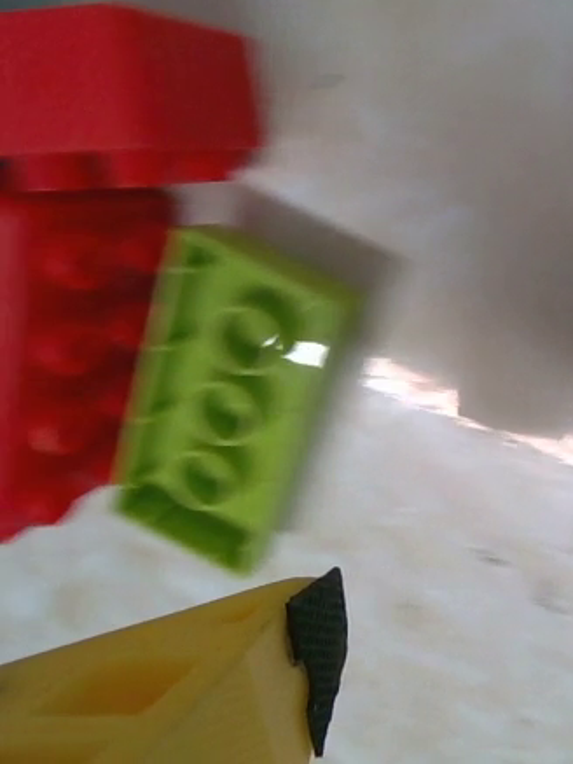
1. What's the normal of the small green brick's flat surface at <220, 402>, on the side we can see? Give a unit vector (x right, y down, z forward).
(-0.42, 0.37, -0.83)
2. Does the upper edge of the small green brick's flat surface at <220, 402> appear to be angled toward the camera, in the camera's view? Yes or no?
yes
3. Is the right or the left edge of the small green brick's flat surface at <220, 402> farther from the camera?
left
